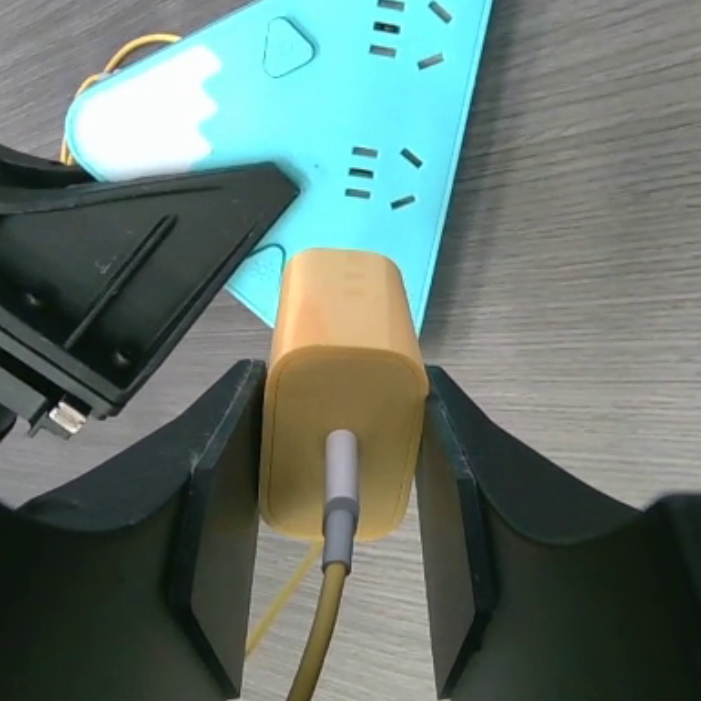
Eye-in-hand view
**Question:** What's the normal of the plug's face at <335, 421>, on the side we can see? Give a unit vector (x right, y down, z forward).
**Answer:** (0.08, 0.43, -0.90)

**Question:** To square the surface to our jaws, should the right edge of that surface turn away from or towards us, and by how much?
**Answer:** Turn it towards us by 5 degrees.

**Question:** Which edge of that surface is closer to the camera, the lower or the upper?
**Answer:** The upper edge.

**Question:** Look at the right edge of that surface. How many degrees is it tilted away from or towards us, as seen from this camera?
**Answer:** Away from us by 4 degrees.

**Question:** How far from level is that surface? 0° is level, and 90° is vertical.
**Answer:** 40 degrees.

